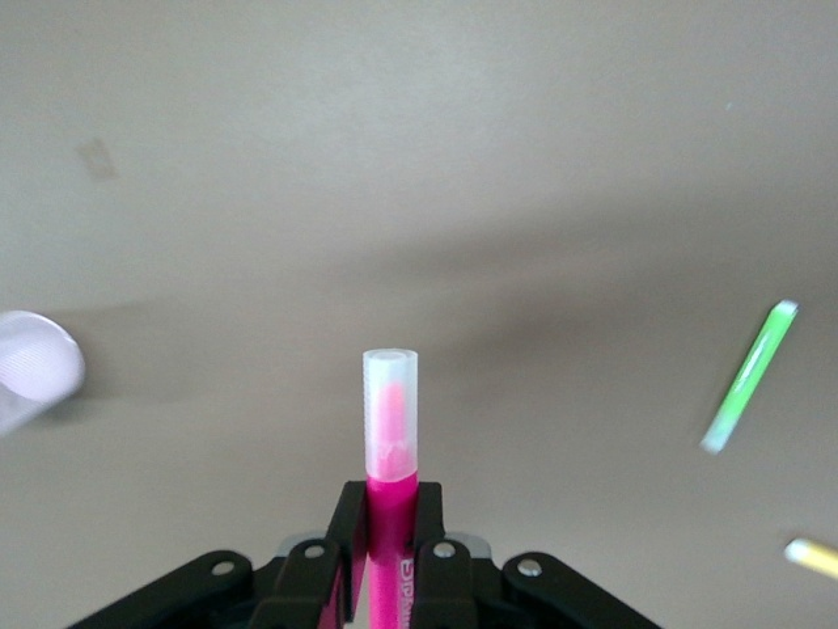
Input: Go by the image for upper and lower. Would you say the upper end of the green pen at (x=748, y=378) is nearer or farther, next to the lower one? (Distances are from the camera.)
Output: Nearer
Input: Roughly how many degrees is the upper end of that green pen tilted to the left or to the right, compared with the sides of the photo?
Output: 28° right
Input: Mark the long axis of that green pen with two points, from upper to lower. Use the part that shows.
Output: (x=789, y=300) and (x=709, y=452)
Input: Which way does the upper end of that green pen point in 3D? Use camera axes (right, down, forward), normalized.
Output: (0.23, -0.91, -0.35)
